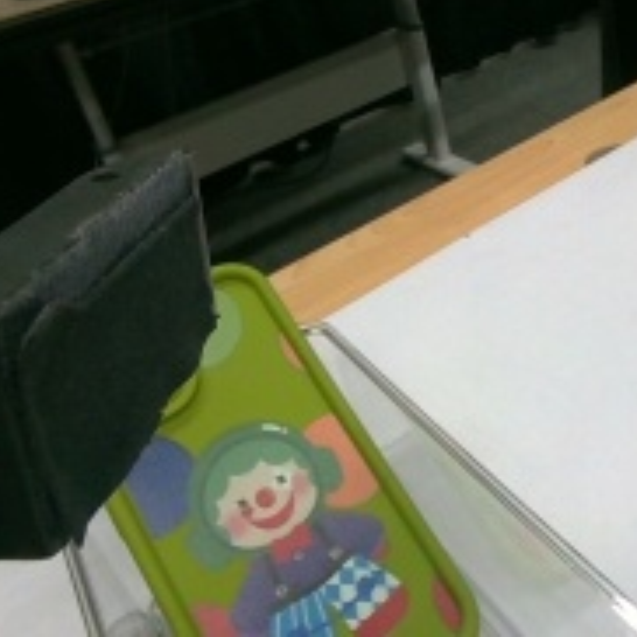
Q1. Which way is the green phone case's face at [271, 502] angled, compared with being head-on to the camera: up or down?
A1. Up.

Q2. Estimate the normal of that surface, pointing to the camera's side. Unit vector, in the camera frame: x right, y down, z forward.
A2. (0.02, -0.39, -0.92)

